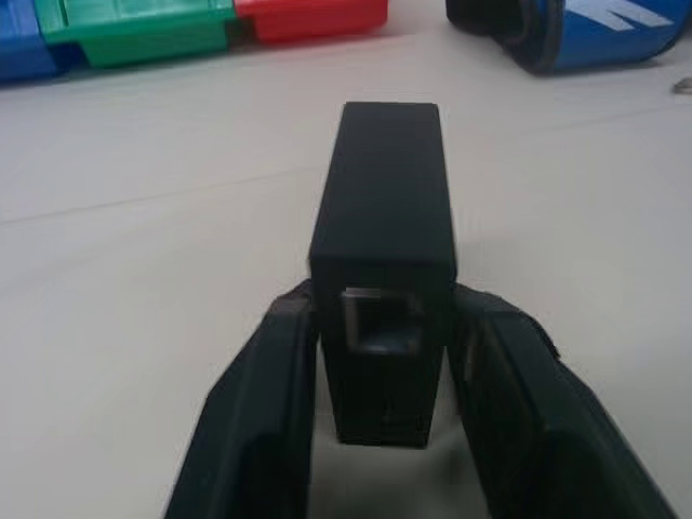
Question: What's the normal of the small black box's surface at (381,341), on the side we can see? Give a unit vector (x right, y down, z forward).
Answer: (-0.14, 0.54, -0.83)

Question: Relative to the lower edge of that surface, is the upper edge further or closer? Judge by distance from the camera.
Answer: closer

